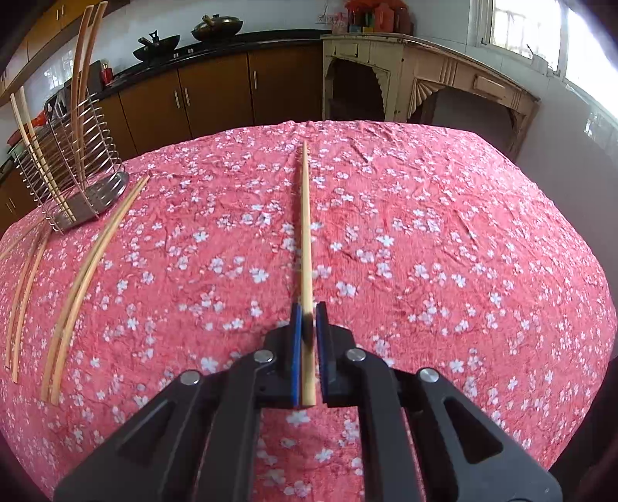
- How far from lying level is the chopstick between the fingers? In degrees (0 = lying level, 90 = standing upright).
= 2°
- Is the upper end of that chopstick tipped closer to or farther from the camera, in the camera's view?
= farther from the camera
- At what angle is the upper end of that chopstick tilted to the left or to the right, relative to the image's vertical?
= 1° to the left
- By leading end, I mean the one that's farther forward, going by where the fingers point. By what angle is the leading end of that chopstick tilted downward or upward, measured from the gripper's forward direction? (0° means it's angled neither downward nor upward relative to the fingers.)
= 34° upward
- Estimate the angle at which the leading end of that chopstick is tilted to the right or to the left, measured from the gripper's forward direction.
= 1° to the left
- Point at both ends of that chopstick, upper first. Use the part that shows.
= (305, 140) and (308, 406)
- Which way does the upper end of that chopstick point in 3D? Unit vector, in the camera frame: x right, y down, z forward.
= (-0.02, -0.76, 0.65)
